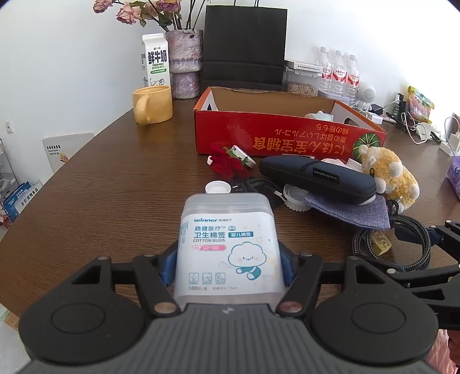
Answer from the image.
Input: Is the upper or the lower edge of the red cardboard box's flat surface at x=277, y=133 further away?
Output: Lower.
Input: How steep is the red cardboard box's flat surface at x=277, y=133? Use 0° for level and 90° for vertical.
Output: 88 degrees.
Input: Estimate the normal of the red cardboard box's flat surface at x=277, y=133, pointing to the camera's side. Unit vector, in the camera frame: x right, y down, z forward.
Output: x=-0.01, y=0.62, z=-0.78
